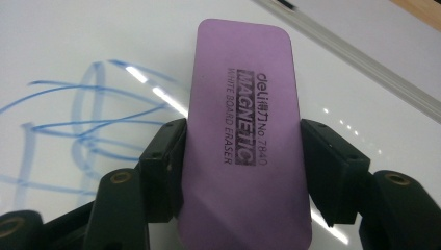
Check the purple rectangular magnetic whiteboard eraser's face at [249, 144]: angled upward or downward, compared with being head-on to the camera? Up
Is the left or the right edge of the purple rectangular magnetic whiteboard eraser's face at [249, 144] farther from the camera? Right
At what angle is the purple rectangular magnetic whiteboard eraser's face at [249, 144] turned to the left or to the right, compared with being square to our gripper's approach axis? Right by 4 degrees
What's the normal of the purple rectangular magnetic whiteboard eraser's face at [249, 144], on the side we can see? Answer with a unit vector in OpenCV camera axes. (0.07, -0.28, -0.96)
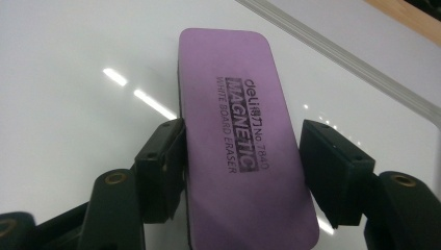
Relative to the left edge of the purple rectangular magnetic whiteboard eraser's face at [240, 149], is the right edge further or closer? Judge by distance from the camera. Further
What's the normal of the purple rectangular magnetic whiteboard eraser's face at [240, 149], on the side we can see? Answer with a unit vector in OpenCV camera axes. (0.14, -0.39, -0.91)
